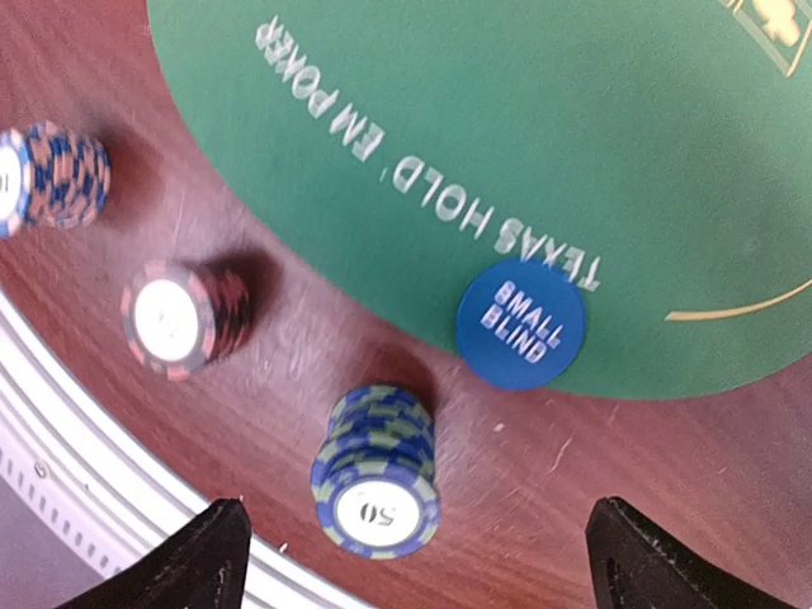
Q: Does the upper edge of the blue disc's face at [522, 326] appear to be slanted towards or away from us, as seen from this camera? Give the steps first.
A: Normal (right, down, forward): (-0.05, 0.15, -0.99)
Result: Towards
